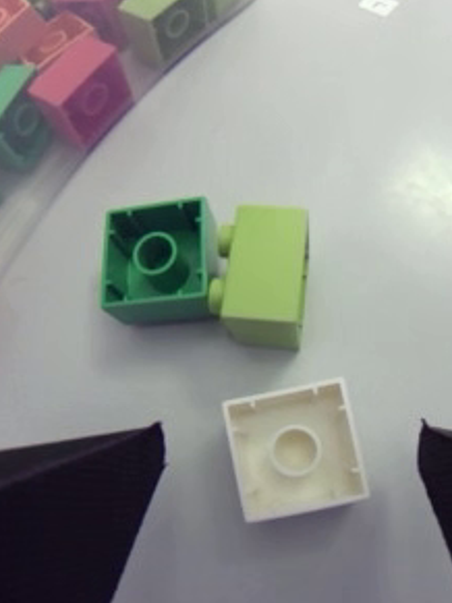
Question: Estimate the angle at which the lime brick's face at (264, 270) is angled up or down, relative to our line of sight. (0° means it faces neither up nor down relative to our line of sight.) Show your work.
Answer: Normal (right, down, forward): [-0.17, -0.30, -0.94]
Result: 21 deg up

